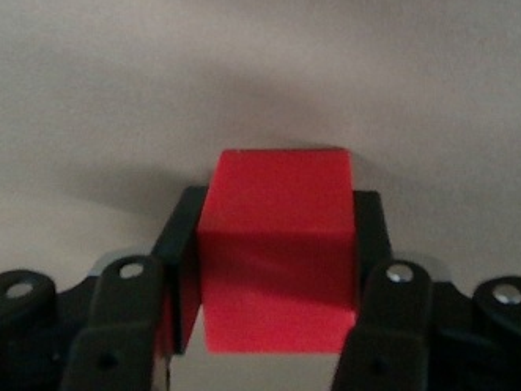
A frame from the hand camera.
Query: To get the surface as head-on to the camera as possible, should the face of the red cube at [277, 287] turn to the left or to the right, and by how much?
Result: turn it 5° right
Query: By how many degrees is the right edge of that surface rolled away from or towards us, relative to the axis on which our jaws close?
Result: 1° towards
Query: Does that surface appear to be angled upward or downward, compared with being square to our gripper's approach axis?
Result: down
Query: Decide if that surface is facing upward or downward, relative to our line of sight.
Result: down
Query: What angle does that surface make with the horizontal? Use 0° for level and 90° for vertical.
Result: 3°
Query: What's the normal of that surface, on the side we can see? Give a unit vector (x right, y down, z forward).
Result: (-0.10, 0.50, -0.86)
